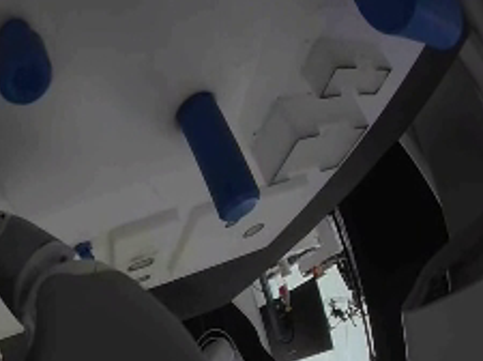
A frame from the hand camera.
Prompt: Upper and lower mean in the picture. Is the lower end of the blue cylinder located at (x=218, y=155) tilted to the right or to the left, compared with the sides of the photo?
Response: right

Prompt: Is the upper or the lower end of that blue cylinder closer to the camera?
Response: lower

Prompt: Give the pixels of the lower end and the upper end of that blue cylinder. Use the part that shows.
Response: (x=244, y=217) and (x=188, y=96)

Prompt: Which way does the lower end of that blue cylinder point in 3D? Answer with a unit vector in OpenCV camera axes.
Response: (0.46, 0.84, -0.30)

